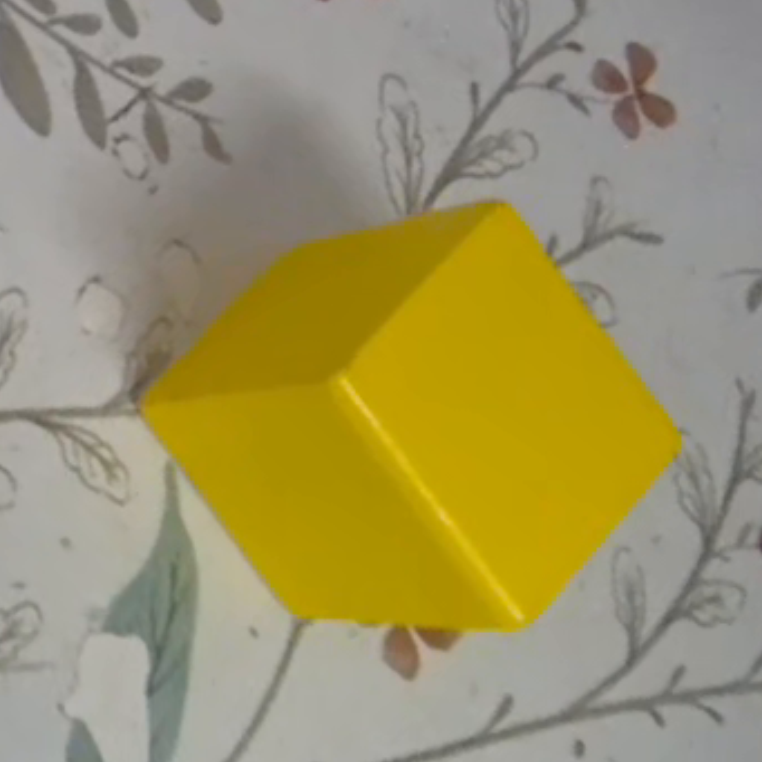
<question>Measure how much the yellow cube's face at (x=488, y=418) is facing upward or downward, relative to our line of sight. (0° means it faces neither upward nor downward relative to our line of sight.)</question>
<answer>7° up</answer>
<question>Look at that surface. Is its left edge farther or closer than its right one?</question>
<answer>closer</answer>
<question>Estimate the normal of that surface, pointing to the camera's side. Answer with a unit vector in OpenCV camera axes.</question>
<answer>x=0.68, y=-0.11, z=-0.73</answer>
